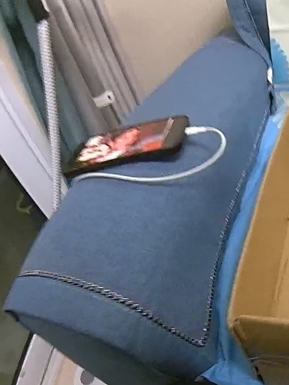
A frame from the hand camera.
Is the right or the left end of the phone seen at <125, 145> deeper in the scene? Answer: Left
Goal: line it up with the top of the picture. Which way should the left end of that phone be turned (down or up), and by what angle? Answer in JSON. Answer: {"turn": "up", "degrees": 15}
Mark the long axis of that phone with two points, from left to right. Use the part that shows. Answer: <61, 164> and <190, 131>
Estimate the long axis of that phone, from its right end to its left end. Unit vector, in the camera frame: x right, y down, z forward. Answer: x=-0.92, y=0.16, z=0.36
